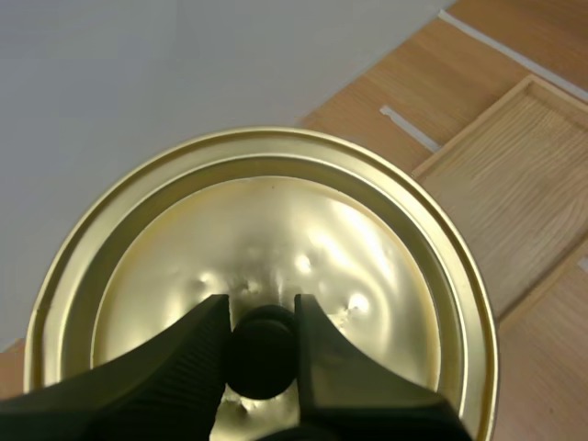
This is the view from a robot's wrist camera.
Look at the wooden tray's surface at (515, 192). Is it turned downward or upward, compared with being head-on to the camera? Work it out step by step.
Normal (right, down, forward): [-0.16, -0.37, -0.92]
Result: Up.
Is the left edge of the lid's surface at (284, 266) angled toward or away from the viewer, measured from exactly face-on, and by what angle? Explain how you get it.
Normal (right, down, forward): [-0.01, -0.16, -0.99]
Result: 2 deg away.
